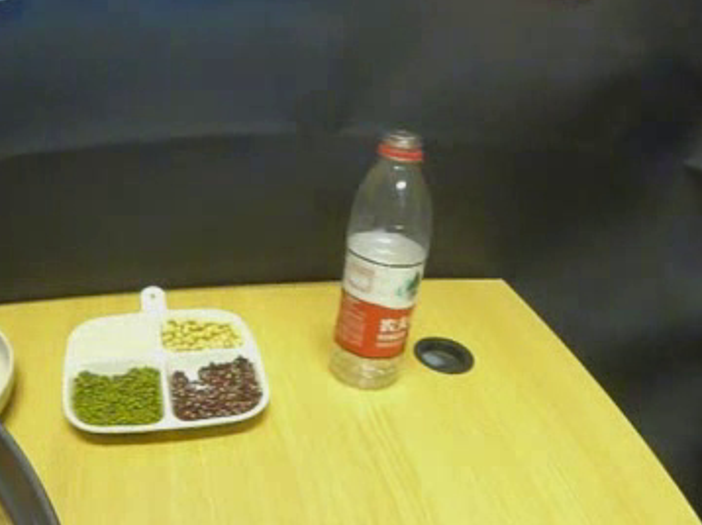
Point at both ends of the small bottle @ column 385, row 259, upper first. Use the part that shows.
column 399, row 130 and column 362, row 388
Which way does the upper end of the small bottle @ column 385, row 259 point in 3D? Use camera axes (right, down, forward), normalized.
[0.13, -0.96, -0.25]
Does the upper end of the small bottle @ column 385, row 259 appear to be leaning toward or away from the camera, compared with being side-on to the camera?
toward the camera
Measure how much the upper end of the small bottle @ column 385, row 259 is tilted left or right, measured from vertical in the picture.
right by 8°
